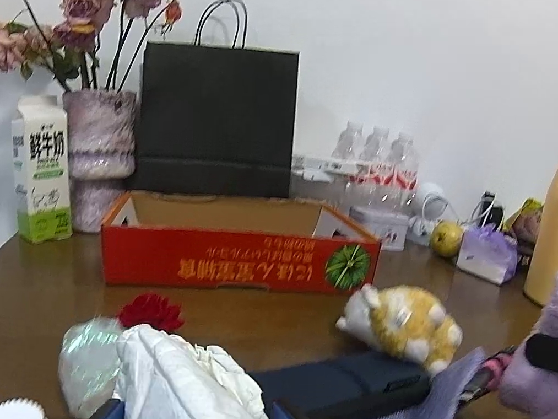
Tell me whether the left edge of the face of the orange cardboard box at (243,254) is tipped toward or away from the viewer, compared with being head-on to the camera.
Toward the viewer.
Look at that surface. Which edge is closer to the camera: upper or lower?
The upper edge.
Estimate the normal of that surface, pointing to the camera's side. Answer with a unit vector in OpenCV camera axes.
(0.21, 0.24, -0.95)
